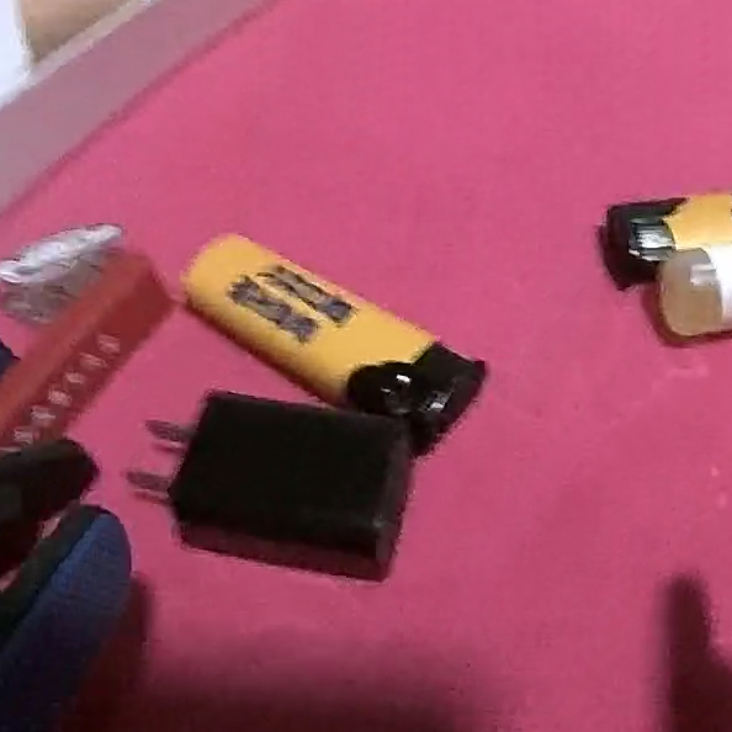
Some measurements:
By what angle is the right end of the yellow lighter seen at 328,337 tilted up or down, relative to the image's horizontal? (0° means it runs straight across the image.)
30° down
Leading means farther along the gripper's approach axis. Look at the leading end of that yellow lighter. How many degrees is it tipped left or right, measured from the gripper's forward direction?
57° left
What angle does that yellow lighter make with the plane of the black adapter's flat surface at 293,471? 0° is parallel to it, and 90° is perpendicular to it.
2°
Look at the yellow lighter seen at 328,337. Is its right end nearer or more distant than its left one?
nearer
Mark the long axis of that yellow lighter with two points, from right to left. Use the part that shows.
465,414 and 193,258
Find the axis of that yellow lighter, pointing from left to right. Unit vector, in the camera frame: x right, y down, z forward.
(0.76, 0.43, -0.48)
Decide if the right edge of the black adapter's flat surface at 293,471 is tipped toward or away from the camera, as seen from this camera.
toward the camera
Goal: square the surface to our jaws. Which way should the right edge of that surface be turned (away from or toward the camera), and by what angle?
turn it 3° away from the camera
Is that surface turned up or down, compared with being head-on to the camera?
up
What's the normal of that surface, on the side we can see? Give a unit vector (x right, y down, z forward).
(-0.12, -0.59, -0.80)
